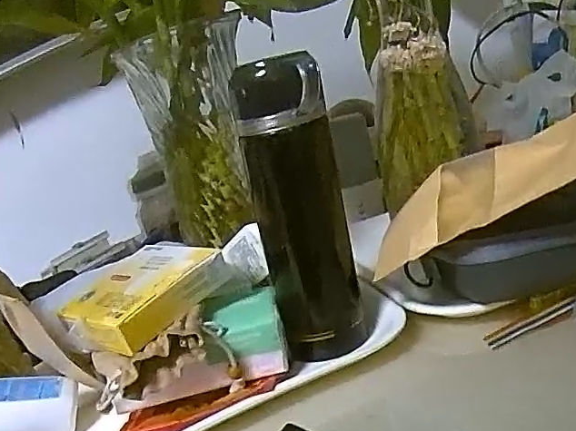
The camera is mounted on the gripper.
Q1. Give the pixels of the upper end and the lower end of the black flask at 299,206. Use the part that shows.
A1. 271,57 and 332,358

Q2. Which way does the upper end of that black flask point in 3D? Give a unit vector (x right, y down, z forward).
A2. [-0.23, -0.94, -0.26]

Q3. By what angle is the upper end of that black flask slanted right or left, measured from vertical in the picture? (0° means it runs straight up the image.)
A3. Left by 12 degrees

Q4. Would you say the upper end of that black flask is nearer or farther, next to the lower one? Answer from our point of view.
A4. Nearer

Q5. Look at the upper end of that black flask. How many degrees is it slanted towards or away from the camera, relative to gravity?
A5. 0 degrees

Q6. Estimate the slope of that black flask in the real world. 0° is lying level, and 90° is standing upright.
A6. 88 degrees

